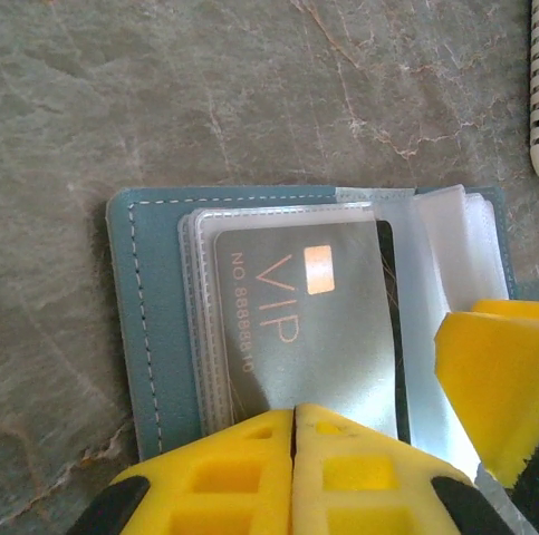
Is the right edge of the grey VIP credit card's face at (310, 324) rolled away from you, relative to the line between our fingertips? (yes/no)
Yes
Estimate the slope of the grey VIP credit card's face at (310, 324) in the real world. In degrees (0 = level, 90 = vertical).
2°
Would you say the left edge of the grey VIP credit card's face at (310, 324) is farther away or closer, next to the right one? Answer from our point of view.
Closer
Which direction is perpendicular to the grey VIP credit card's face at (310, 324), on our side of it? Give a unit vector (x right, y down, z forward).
x=0.59, y=-0.06, z=-0.81
